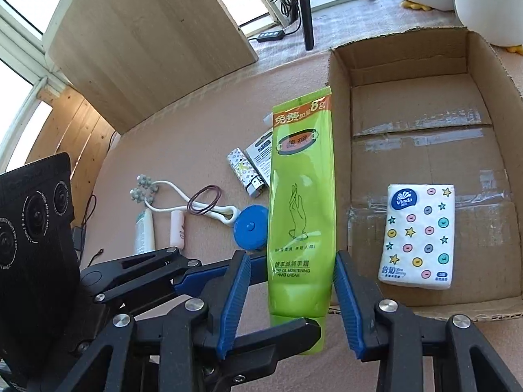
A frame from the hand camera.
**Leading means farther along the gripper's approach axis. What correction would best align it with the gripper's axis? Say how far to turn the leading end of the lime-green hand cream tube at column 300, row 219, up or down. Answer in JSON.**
{"turn": "down", "degrees": 56}

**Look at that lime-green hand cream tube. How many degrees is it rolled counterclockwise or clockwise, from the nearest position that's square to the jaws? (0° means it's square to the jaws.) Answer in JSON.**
{"direction": "clockwise", "degrees": 3}

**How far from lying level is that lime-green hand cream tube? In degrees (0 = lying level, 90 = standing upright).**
5 degrees

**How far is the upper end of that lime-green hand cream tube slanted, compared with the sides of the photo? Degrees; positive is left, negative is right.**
-2

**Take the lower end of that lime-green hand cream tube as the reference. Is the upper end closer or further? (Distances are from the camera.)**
Further

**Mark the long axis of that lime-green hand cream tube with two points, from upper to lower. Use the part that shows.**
column 303, row 86 and column 296, row 352

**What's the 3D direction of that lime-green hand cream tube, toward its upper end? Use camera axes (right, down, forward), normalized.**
[0.08, -0.95, 0.31]

